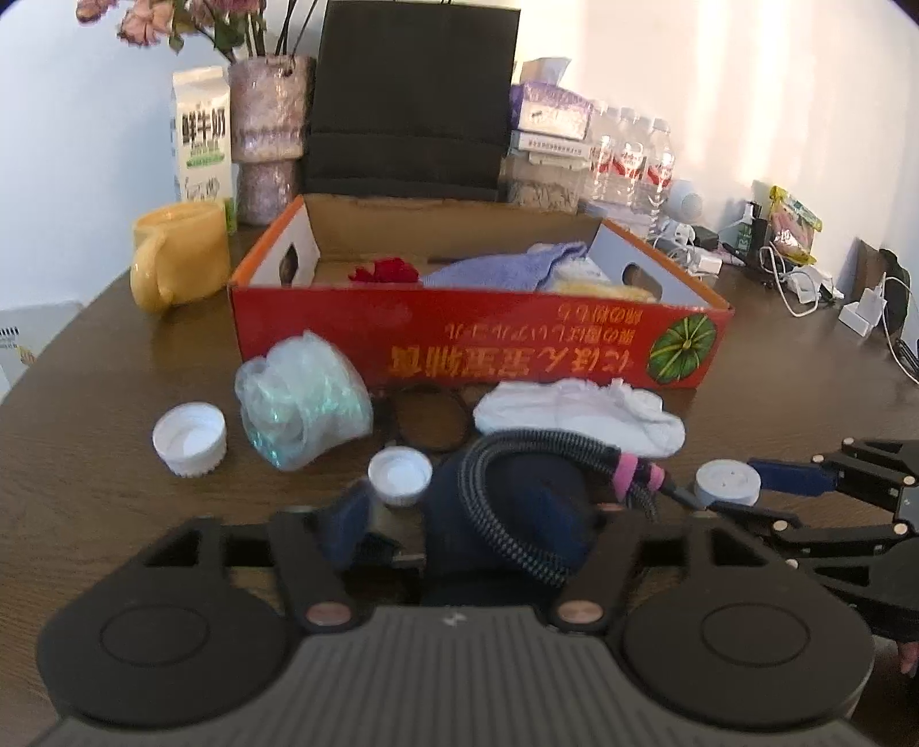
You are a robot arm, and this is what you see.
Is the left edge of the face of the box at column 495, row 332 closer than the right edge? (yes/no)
Yes.
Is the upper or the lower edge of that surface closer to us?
The upper edge.
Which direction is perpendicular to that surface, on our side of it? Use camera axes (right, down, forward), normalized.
x=0.16, y=0.61, z=-0.78
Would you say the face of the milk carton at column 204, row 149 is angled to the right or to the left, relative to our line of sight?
To the right.
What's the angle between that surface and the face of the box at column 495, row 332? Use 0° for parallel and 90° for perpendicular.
34°.
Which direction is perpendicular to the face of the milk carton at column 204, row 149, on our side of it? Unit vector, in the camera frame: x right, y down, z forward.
x=0.69, y=0.47, z=-0.56
